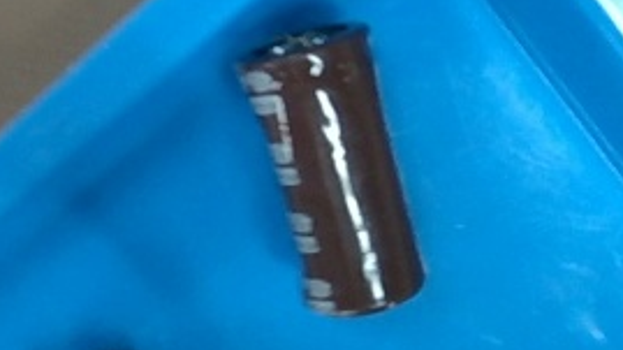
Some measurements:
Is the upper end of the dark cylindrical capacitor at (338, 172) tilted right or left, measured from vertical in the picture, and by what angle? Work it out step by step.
Ends: upper (298, 34); lower (377, 311)
Result: Left by 16 degrees.
